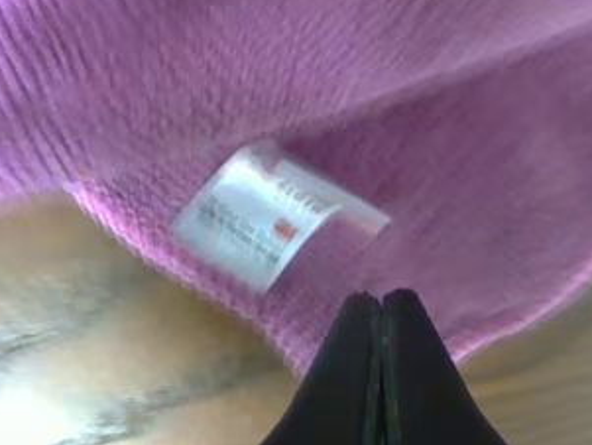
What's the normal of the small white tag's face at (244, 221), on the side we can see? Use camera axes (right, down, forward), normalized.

(0.14, 0.31, -0.94)

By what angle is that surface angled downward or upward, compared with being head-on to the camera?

18° down.

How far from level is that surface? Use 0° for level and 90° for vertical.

8°.

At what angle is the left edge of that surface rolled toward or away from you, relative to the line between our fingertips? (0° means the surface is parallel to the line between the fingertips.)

15° toward.

